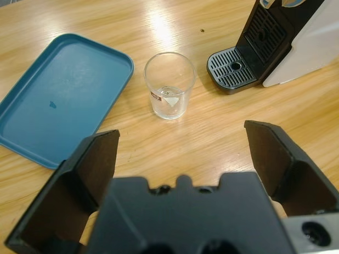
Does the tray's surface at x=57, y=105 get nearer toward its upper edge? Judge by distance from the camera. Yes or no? No.
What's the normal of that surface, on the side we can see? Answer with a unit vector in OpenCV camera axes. x=0.03, y=-0.36, z=-0.93
